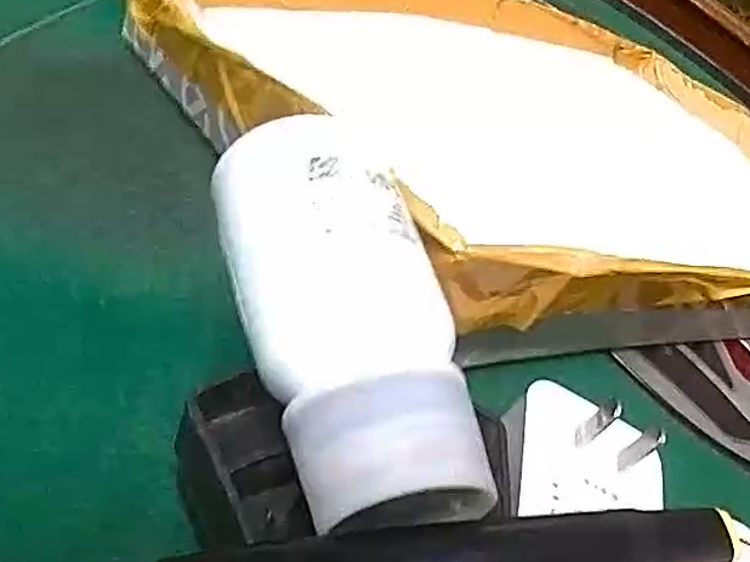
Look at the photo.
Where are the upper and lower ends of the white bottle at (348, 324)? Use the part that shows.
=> (277, 119) and (408, 535)
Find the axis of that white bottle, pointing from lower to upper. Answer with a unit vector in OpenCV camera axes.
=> (-0.25, -0.82, 0.52)
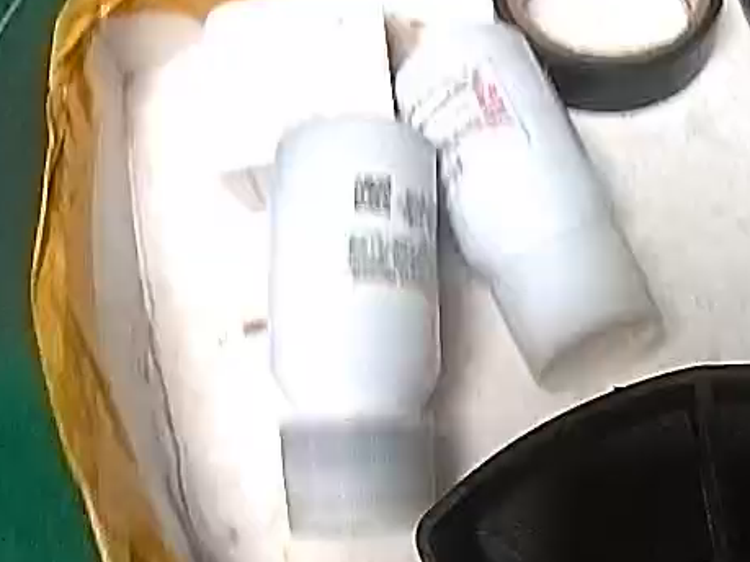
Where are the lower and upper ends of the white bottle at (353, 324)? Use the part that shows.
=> (354, 533) and (362, 115)
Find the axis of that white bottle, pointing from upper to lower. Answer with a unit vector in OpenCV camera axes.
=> (-0.02, 0.98, -0.19)
